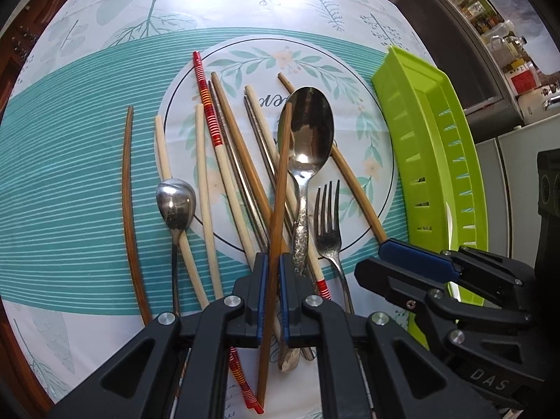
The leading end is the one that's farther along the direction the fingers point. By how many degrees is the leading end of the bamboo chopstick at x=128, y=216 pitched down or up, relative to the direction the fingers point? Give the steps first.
Ends: upper x=131, y=106; lower x=149, y=324
Axis, lower to upper (right, down, forward): [-0.15, -0.99, 0.06]
Fingers: [-0.04, -0.30, 0.95]
Result: Up by 69 degrees

